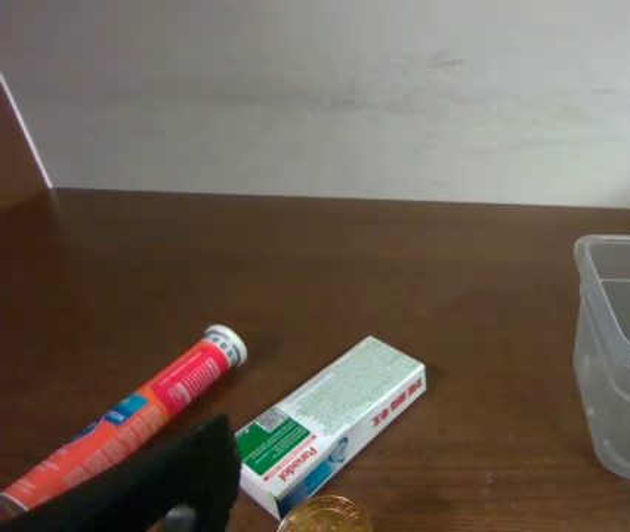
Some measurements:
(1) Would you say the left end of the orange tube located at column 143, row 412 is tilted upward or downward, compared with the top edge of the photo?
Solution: Downward
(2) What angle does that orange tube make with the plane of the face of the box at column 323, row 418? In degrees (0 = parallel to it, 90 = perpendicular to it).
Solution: 0°
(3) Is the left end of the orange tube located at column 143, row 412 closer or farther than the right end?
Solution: Closer
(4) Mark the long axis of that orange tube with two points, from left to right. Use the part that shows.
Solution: column 13, row 513 and column 239, row 338
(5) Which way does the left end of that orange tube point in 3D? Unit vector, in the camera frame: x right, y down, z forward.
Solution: (-0.60, 0.47, -0.65)
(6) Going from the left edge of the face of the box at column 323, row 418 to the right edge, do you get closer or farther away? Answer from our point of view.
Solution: Closer
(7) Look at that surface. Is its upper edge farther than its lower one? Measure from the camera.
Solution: Yes
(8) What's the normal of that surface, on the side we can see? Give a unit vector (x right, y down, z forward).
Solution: (-0.11, -0.85, -0.51)
